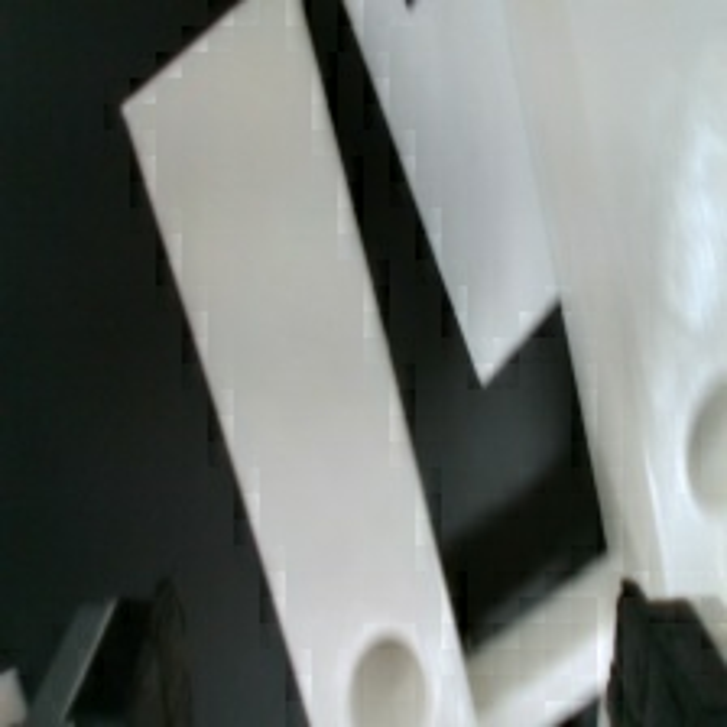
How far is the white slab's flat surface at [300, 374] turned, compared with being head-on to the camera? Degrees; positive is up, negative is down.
-16

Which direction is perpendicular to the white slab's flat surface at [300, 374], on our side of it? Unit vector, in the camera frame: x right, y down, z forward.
[0.02, 0.26, -0.97]

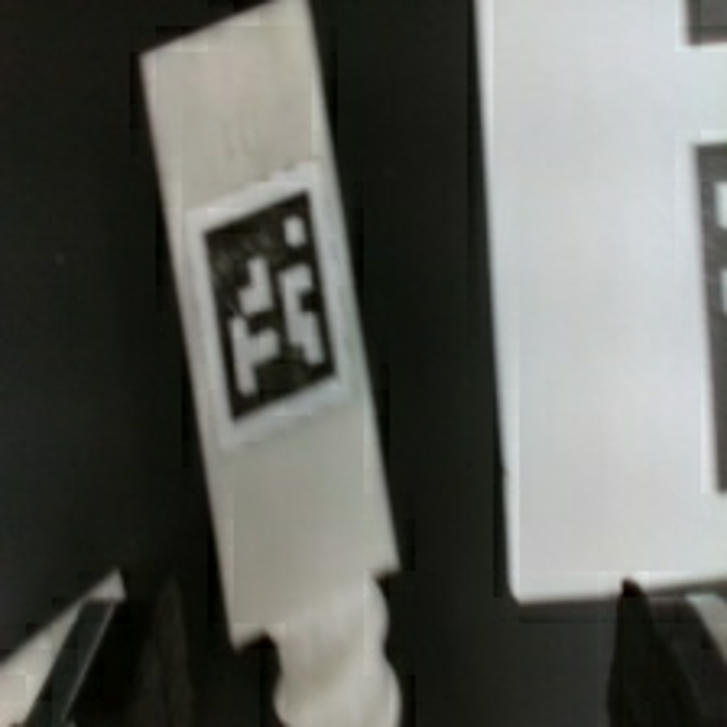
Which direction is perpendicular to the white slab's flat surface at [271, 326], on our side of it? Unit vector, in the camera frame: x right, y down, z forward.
[0.05, -0.05, -1.00]

